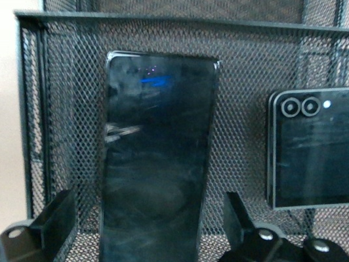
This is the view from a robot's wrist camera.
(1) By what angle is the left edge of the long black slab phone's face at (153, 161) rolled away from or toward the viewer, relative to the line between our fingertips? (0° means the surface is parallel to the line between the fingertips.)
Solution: 0°
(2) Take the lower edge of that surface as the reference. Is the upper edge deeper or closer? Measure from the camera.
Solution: closer
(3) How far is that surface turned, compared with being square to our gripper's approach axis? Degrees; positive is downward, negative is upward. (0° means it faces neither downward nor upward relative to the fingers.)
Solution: 3
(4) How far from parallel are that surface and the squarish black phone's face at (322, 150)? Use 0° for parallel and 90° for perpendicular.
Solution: 2°
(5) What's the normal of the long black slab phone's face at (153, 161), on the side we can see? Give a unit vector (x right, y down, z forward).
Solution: (0.04, 0.27, -0.96)
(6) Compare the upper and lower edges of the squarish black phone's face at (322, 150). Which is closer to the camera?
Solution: the upper edge
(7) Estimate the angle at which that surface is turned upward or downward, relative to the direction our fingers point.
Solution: downward by 1°
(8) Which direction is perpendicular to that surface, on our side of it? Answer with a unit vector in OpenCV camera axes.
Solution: (0.03, 0.24, -0.97)
